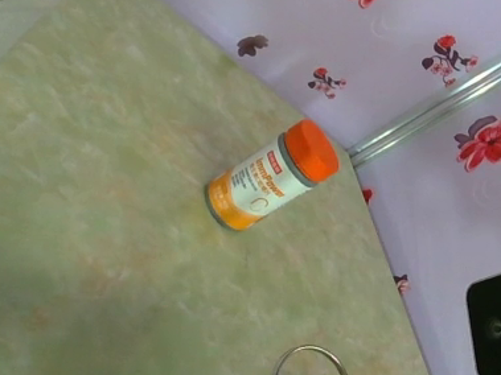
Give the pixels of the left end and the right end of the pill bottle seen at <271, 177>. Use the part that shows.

<216, 219> and <326, 136>

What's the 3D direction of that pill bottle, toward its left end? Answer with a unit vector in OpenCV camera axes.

[-0.73, 0.55, 0.40]

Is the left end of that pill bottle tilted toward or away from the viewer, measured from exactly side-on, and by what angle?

22° away

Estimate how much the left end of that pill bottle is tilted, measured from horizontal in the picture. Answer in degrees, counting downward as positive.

37

